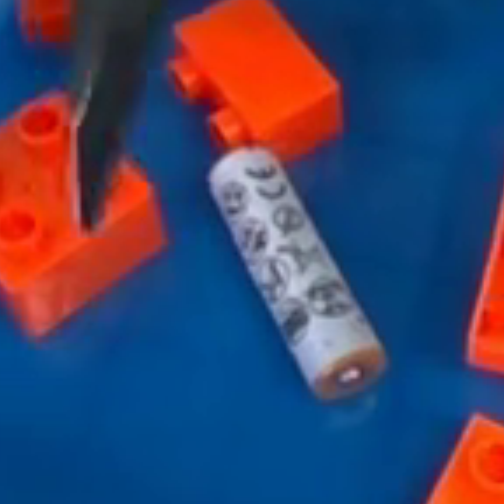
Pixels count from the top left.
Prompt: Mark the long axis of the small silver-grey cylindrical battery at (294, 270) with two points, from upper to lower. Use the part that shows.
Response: (232, 152) and (357, 391)

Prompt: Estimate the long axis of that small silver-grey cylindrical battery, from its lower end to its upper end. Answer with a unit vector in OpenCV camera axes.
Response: x=-0.40, y=-0.79, z=0.46

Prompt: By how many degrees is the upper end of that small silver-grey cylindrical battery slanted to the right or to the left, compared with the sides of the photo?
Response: 28 degrees left

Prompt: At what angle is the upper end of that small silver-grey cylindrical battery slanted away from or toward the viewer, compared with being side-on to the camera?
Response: 26 degrees away

